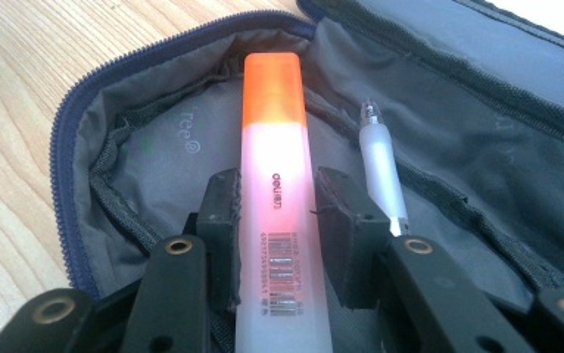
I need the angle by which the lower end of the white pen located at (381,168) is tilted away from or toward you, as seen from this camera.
Toward me by 27°.
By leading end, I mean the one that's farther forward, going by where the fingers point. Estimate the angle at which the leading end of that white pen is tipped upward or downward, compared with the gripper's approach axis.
Upward by 44°.
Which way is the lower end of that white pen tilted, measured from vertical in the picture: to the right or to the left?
To the right.
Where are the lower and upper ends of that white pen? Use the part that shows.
(398,236) and (364,102)
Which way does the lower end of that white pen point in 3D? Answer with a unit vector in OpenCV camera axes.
x=0.08, y=0.89, z=-0.46
